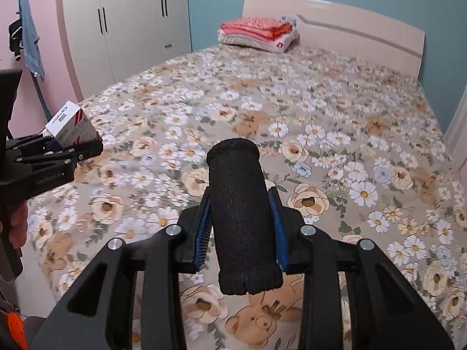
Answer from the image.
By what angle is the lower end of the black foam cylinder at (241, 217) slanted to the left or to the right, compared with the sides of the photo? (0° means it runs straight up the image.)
9° right.
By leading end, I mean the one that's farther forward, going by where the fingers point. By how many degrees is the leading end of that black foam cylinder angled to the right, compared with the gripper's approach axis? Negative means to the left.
-10
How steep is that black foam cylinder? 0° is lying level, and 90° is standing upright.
11°.
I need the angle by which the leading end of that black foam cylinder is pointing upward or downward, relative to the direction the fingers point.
36° up.
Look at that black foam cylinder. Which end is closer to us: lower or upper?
Lower.
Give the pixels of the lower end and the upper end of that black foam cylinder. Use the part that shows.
(253, 294) and (229, 139)
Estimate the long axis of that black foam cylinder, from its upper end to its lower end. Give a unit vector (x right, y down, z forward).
x=0.11, y=0.85, z=-0.51
